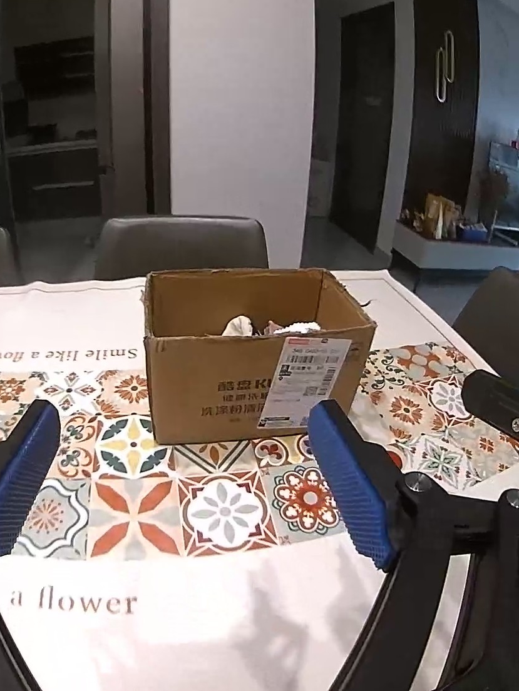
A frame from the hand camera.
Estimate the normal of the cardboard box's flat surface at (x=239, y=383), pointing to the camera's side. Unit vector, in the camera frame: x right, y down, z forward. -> [0.22, 0.58, -0.78]
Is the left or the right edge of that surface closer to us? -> Left
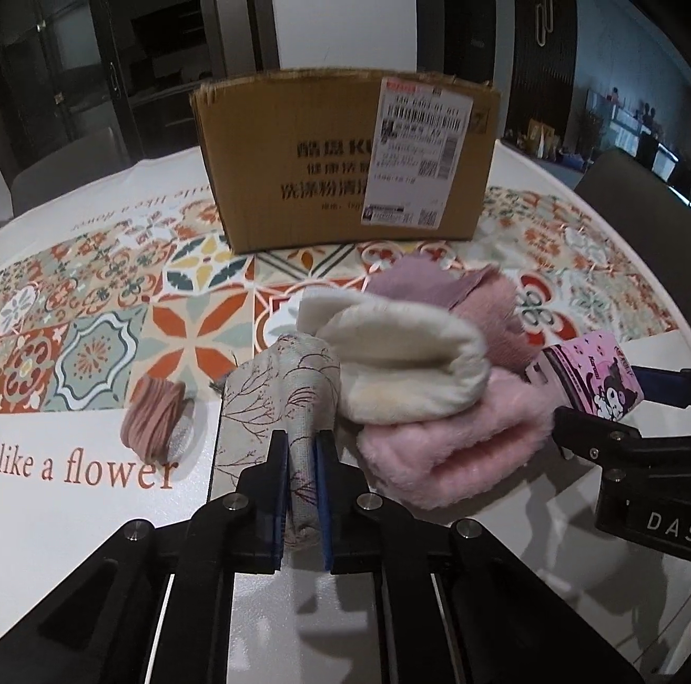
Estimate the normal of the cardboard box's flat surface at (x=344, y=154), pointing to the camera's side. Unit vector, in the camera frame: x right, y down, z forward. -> [0.14, 0.78, -0.61]
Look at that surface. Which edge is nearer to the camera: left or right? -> Left
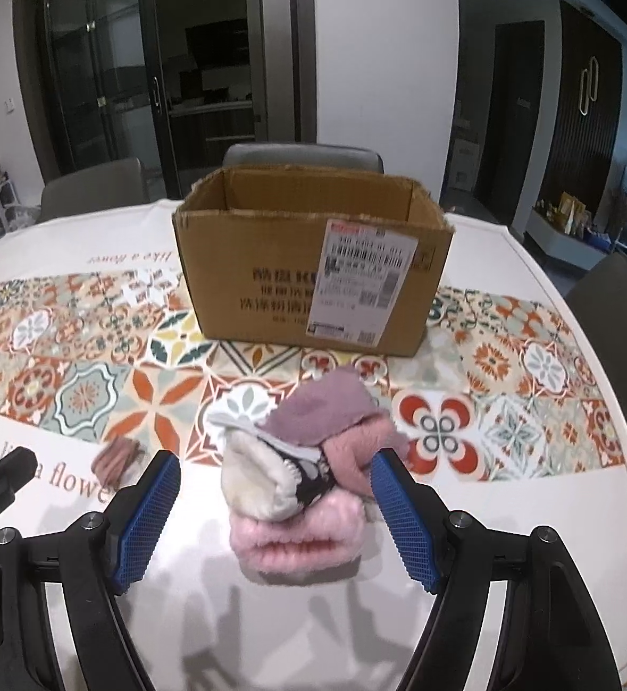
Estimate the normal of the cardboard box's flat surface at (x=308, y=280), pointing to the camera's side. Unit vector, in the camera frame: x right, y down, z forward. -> [-0.08, 0.72, -0.69]
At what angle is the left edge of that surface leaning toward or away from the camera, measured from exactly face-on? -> Away by 6°
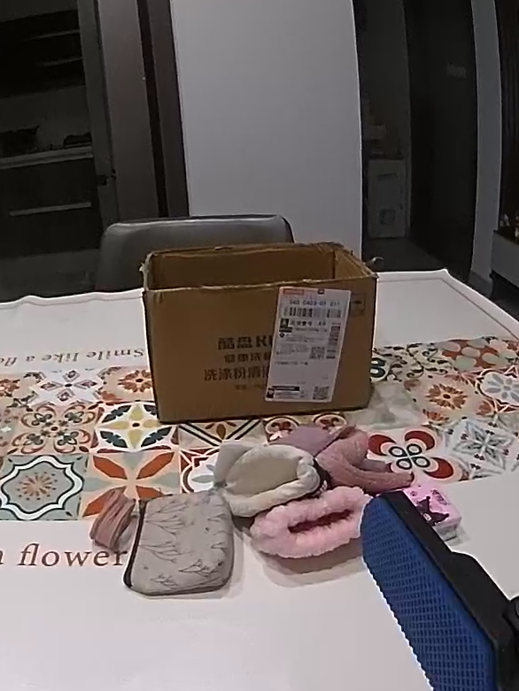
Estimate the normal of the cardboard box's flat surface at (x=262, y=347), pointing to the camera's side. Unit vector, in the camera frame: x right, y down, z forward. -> [0.14, 0.44, -0.89]
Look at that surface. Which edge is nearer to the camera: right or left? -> Left
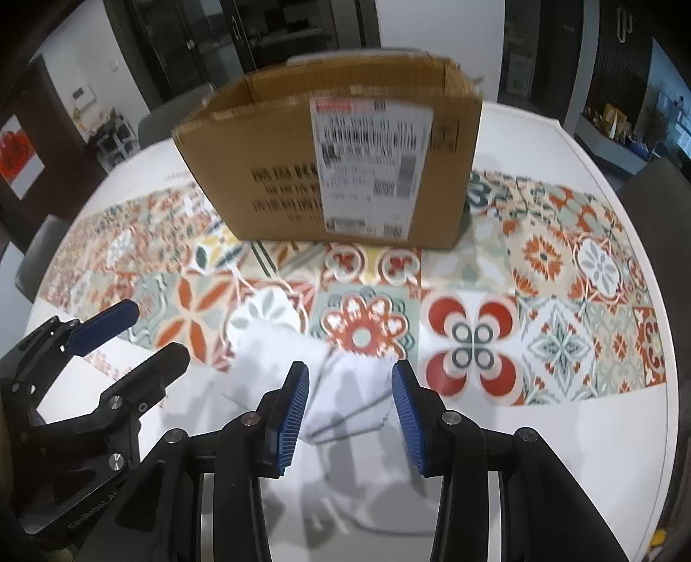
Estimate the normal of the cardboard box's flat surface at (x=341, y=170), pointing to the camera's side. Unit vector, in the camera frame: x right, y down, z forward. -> [-0.18, 0.85, -0.49]
